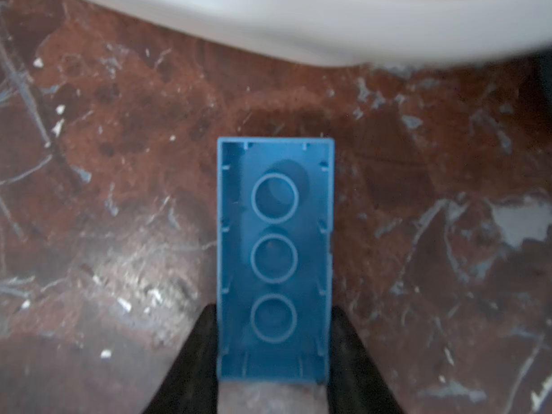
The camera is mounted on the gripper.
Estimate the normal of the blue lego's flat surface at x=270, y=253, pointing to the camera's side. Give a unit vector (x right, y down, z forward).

x=-0.07, y=0.22, z=-0.97

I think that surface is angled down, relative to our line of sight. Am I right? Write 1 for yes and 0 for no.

1

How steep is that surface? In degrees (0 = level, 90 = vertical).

4 deg

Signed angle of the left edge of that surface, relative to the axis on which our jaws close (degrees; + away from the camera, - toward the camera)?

6

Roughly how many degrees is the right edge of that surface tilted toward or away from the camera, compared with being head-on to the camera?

Toward by 5 deg

